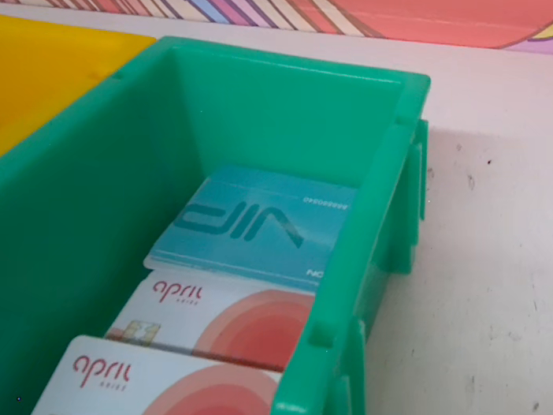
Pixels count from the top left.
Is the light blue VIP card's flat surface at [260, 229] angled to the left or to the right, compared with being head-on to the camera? left
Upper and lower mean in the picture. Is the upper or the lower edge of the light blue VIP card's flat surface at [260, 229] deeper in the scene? upper
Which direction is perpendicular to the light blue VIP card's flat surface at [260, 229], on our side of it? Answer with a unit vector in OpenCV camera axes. (-0.13, -0.72, -0.68)
